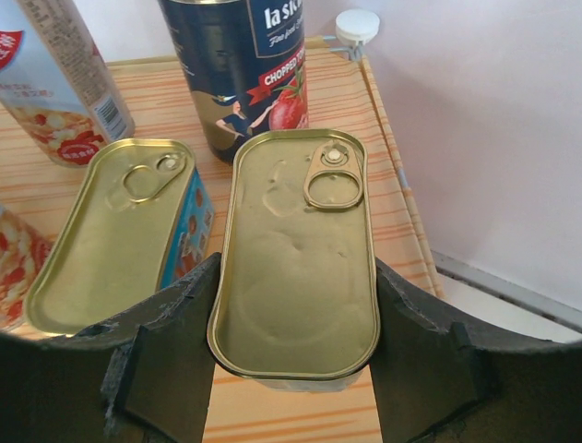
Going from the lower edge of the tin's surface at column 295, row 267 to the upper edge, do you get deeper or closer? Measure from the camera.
Deeper
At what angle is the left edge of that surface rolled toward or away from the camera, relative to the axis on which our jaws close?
6° away
